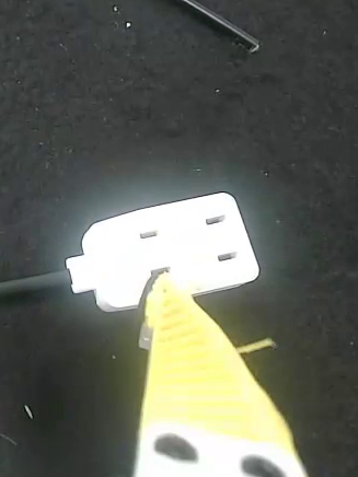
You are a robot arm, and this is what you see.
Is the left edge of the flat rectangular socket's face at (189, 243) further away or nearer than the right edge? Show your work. Normal (right, down, forward): x=0.32, y=-0.30, z=-0.90
Result: Nearer
